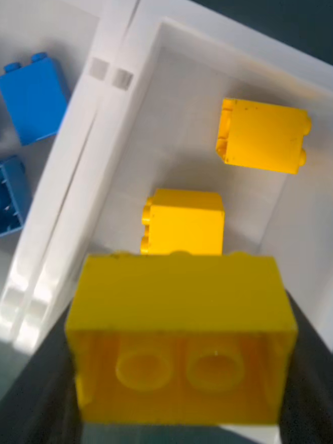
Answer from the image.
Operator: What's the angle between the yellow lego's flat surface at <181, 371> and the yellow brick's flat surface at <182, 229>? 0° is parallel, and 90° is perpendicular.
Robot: 7 degrees
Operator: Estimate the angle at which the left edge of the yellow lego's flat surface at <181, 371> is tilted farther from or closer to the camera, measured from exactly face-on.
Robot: 4 degrees closer to the camera
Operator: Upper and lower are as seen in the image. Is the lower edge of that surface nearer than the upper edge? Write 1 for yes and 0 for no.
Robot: 0
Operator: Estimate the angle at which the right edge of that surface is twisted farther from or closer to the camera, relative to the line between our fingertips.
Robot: 0 degrees
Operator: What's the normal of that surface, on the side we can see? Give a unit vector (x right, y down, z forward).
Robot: [0.01, 0.44, -0.90]
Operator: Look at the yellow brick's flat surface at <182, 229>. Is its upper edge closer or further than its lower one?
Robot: Closer
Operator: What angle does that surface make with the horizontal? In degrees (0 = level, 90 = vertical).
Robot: 1 degree
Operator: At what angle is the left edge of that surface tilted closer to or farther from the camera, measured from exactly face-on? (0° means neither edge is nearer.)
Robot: 4 degrees closer to the camera
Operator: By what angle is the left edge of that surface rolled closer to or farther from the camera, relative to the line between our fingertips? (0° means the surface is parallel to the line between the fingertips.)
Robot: 1 degree closer to the camera
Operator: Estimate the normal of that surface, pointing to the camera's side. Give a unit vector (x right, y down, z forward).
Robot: [0.02, 0.33, -0.94]
